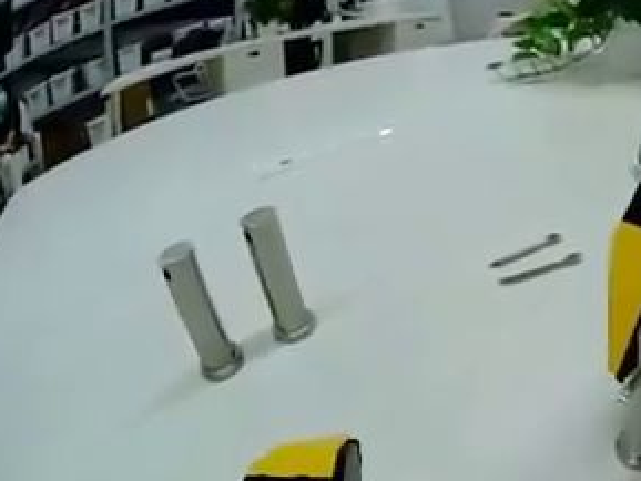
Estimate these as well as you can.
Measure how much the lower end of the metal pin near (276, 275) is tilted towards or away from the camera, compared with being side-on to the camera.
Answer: 28° away
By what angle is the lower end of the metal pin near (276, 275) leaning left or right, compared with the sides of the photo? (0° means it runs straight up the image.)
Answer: 18° right
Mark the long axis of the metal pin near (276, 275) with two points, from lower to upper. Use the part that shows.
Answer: (299, 340) and (256, 209)
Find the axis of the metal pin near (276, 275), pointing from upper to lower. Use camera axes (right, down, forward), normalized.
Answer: x=0.23, y=0.87, z=0.43
